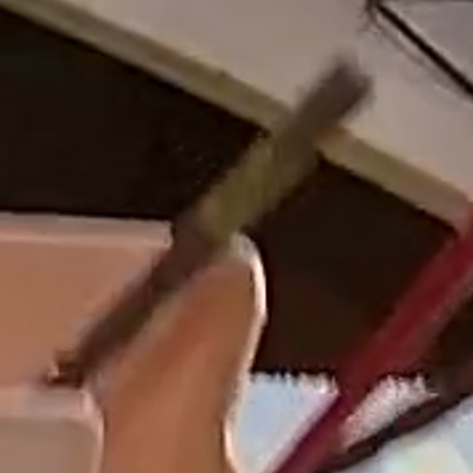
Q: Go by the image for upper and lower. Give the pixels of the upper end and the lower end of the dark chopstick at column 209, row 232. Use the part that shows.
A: column 364, row 71 and column 53, row 393
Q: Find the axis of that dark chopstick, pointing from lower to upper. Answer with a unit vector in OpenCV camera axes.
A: [0.67, -0.68, -0.28]
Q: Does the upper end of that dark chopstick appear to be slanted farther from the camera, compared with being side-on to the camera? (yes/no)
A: No.
